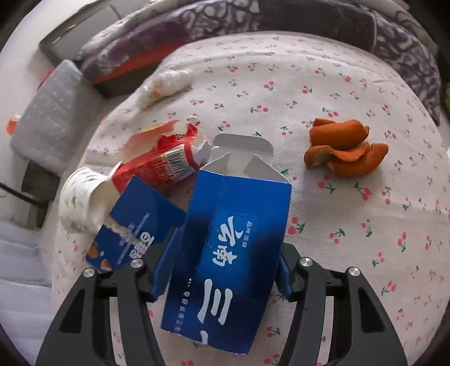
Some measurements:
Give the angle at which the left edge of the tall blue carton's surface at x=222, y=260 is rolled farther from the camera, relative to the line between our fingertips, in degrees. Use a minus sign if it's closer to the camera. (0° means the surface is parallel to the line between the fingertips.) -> 12
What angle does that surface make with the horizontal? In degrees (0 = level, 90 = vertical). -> 4°
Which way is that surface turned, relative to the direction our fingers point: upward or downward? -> up
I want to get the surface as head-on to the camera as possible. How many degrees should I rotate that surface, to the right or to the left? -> turn it 12° right
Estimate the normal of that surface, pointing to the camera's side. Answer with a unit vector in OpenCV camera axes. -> (-0.19, -0.33, -0.92)
